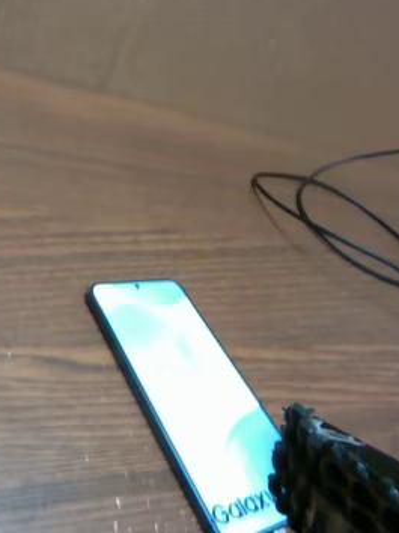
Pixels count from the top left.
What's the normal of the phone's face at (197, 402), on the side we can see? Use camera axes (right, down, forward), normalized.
(0.50, -0.69, -0.53)
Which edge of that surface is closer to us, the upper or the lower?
lower
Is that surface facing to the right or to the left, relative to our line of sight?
right
